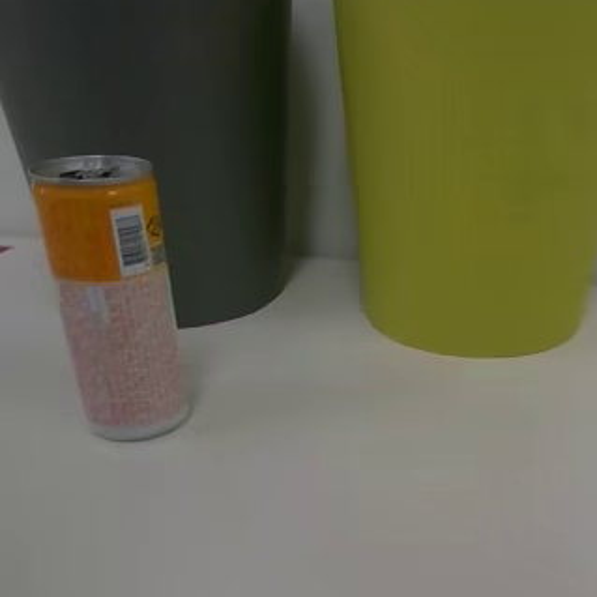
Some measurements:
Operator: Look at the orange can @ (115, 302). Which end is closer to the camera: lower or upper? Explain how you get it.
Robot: Ends: upper (92, 155); lower (138, 439)
Axis, lower to upper (right, down, forward): (-0.02, -0.93, -0.36)
Result: Upper
